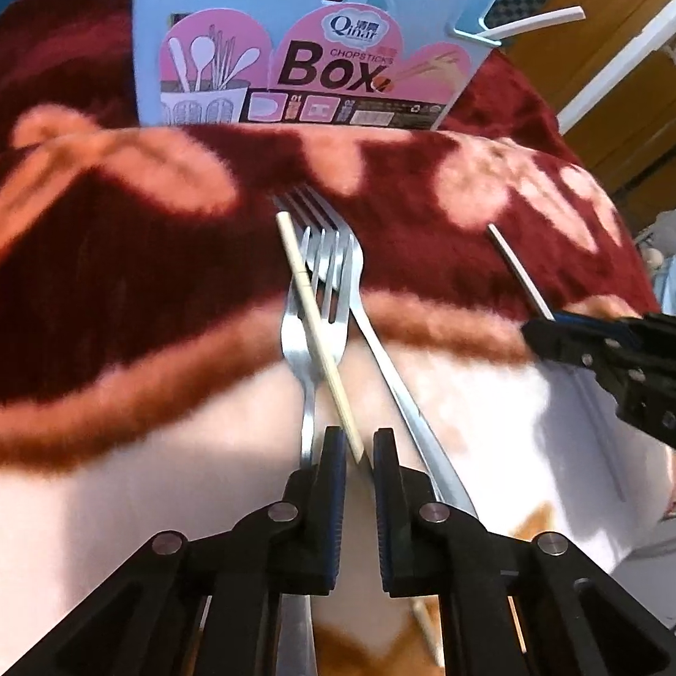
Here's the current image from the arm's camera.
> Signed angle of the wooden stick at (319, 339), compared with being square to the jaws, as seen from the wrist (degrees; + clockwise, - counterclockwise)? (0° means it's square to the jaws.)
-20
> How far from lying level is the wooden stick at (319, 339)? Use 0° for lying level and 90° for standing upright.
4°
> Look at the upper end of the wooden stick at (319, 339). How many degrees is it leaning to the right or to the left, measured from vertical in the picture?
18° left
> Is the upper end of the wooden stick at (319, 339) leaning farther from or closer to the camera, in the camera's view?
Farther
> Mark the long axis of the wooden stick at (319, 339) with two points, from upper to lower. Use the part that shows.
(280, 212) and (362, 466)
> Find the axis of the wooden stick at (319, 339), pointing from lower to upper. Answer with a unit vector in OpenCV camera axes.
[-0.31, -0.94, 0.16]
